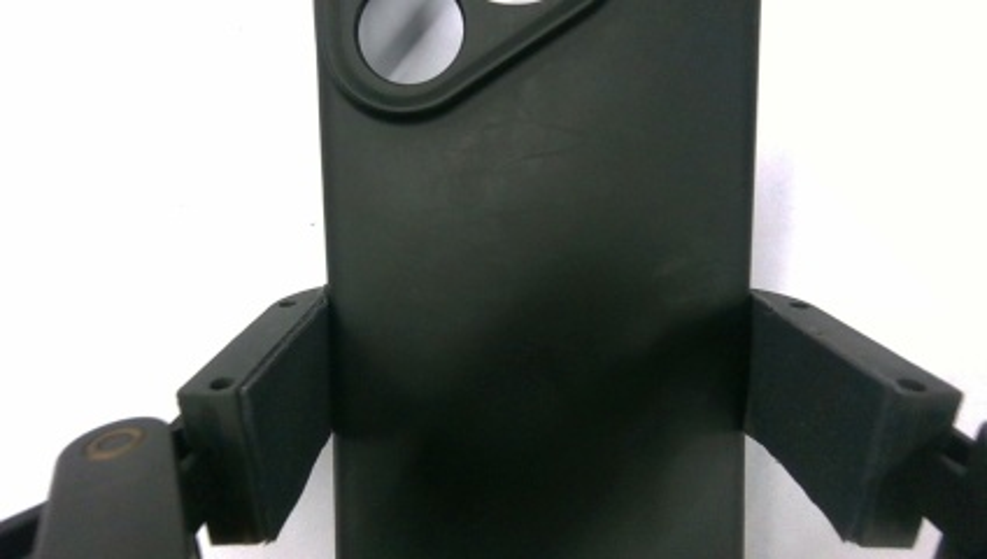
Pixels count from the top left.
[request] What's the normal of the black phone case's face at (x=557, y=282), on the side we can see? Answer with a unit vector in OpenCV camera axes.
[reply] [-0.01, 0.13, -0.99]
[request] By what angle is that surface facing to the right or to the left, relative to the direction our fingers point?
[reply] 0°
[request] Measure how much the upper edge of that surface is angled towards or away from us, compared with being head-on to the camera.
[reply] towards us by 8°
